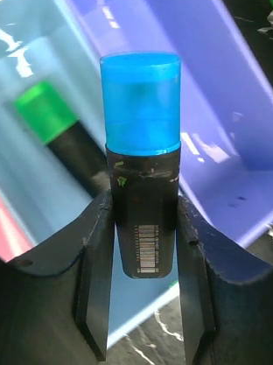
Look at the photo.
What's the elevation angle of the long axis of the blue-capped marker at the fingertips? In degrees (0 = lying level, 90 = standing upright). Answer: 28°.
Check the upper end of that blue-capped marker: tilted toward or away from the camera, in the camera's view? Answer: Toward.
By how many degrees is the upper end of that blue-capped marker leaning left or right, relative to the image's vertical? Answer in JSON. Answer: {"direction": "left", "degrees": 3}
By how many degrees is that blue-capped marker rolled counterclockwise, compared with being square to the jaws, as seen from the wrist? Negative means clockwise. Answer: 3
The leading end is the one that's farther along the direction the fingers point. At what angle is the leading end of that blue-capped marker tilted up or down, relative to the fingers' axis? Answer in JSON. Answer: {"direction": "up", "degrees": 71}
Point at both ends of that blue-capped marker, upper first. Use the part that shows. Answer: (x=138, y=52) and (x=149, y=277)
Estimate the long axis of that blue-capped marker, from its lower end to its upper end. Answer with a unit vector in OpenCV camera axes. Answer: x=-0.05, y=-0.82, z=-0.57
